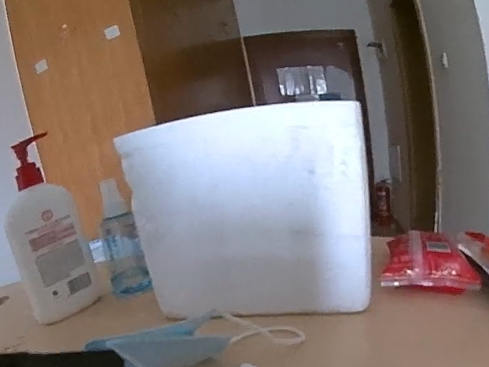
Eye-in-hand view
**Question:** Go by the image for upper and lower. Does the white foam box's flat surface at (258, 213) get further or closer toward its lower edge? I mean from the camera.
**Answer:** further

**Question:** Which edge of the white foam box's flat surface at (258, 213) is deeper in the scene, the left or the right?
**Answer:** left

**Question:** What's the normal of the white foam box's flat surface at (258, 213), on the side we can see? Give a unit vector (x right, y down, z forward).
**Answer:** (-0.18, 0.14, -0.97)

